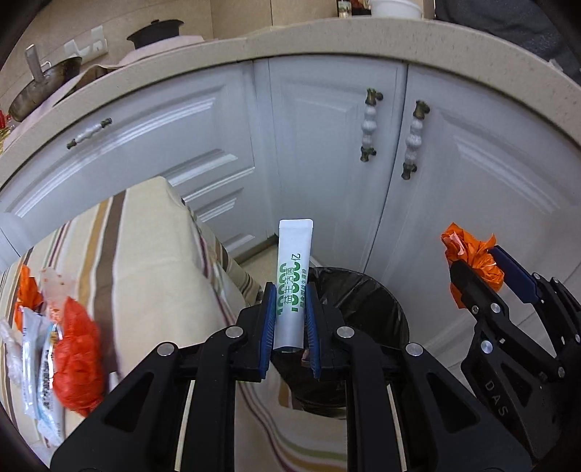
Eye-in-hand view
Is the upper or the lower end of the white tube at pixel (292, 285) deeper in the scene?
Upper
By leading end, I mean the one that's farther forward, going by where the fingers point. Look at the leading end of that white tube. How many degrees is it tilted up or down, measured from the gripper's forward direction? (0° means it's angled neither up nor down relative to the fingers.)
41° up
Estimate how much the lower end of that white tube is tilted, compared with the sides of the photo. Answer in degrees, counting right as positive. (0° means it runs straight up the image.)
-5
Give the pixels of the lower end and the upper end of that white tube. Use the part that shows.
(286, 351) and (298, 218)
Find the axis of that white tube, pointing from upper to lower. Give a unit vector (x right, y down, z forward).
[-0.08, 0.83, -0.55]
